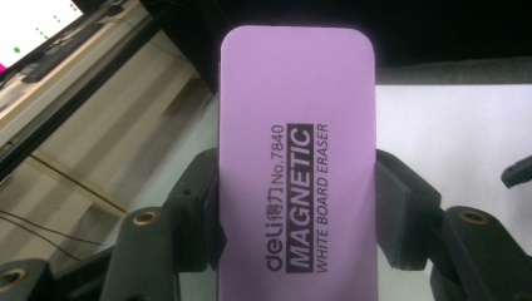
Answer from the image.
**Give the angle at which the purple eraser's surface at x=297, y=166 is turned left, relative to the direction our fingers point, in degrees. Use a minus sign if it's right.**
-2

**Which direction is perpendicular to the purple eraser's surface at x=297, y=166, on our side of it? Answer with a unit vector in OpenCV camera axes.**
(0.03, -0.01, -1.00)

